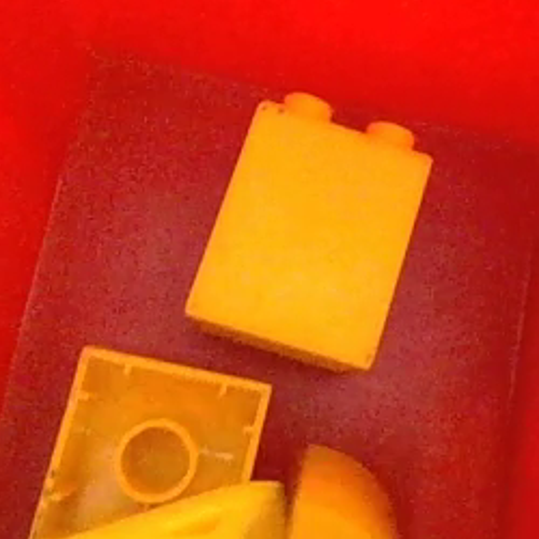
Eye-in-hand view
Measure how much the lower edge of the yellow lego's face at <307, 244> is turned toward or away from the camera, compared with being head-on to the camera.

Toward by 11°

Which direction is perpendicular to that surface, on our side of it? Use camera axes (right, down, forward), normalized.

[-0.01, -0.17, -0.99]

